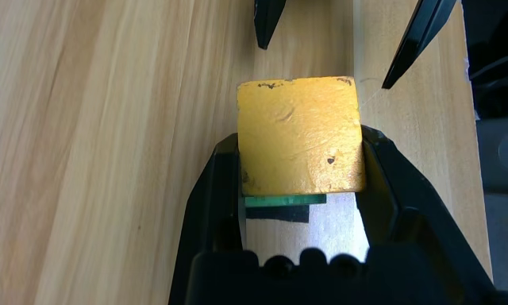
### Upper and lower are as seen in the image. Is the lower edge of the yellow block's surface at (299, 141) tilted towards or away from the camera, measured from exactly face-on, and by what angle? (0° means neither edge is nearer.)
towards by 13°

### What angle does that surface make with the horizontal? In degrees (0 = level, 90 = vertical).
3°

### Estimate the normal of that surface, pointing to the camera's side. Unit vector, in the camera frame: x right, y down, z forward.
x=-0.11, y=-0.19, z=-0.98

